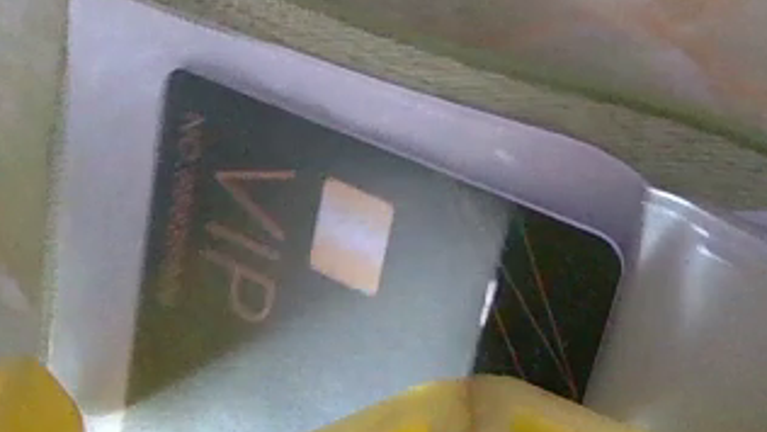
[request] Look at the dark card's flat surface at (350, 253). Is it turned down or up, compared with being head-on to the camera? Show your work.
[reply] Normal (right, down, forward): [-0.50, 0.32, -0.81]
Result: Down
